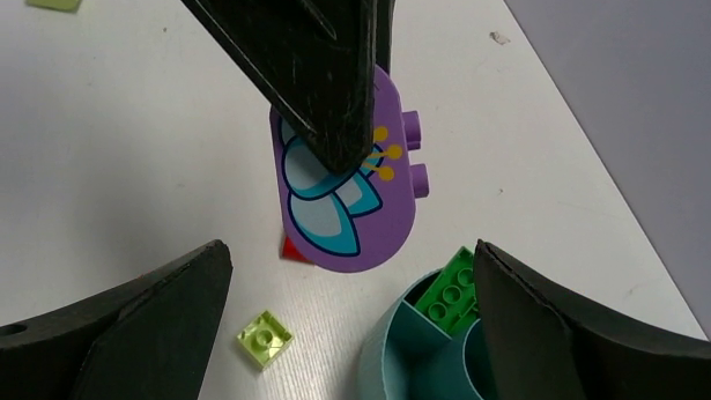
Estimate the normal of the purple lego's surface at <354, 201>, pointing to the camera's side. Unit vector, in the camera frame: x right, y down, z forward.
[-0.15, 0.02, -0.99]
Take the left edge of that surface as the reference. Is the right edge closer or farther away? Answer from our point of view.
Closer
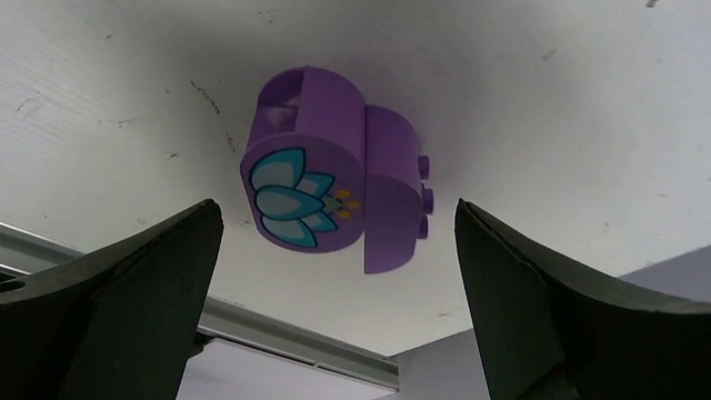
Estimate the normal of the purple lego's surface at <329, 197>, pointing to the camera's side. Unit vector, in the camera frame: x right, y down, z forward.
[0.01, 0.75, -0.66]
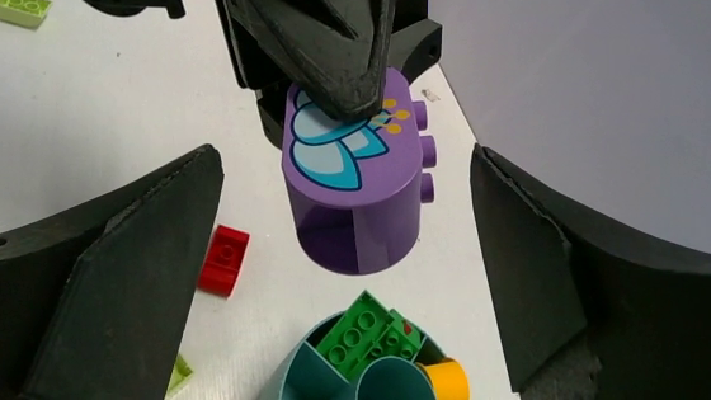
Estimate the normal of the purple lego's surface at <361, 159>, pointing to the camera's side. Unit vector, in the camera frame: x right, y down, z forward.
[-0.07, -0.60, -0.80]
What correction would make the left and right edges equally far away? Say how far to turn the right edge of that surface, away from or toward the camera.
Turn it 4° away from the camera
